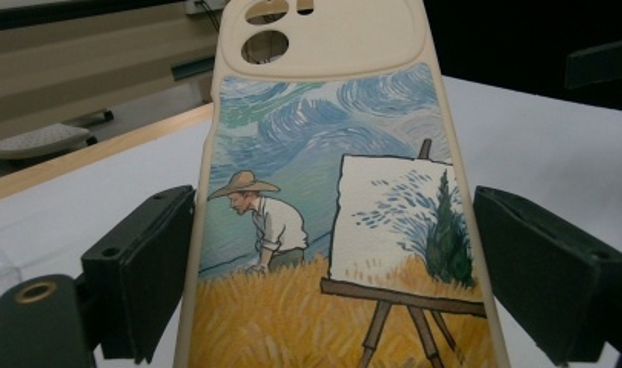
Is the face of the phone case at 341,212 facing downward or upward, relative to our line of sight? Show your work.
Normal (right, down, forward): [-0.02, -0.40, -0.92]
Result: up
